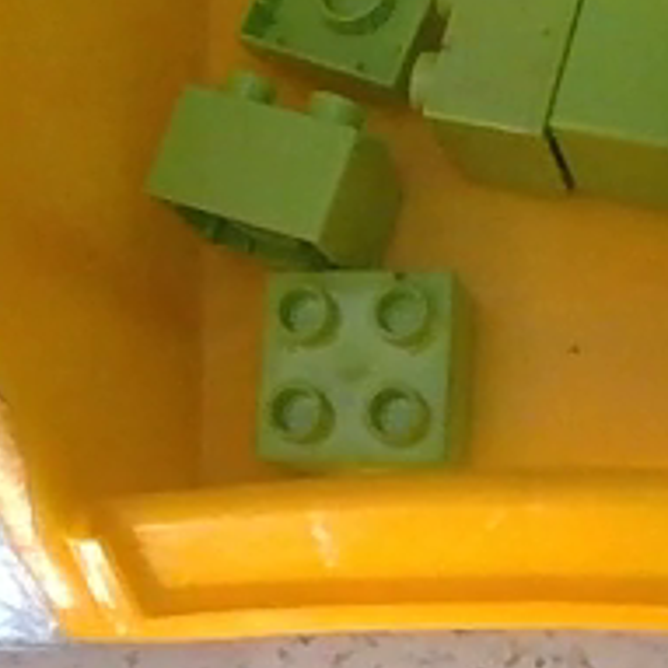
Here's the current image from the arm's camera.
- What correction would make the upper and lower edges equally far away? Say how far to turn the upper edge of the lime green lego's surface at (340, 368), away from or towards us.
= Turn it 12° towards us.
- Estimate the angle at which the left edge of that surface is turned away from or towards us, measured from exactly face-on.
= 13° away from us.
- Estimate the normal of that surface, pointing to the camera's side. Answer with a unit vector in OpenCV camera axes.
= [-0.23, -0.22, -0.95]
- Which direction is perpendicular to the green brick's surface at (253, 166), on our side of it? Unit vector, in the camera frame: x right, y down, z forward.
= [-0.25, -0.23, -0.94]
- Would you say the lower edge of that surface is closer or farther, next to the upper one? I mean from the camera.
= Closer.
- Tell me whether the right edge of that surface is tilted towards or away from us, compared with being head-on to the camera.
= Towards us.
